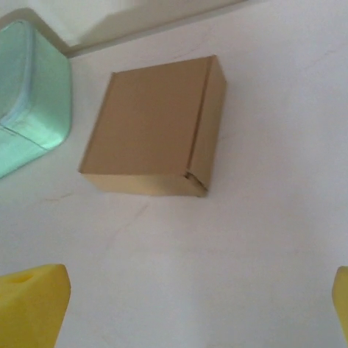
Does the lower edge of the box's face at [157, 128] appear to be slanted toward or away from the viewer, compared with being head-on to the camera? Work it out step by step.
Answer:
Normal (right, down, forward): x=-0.44, y=-0.40, z=-0.80
Result: Toward.
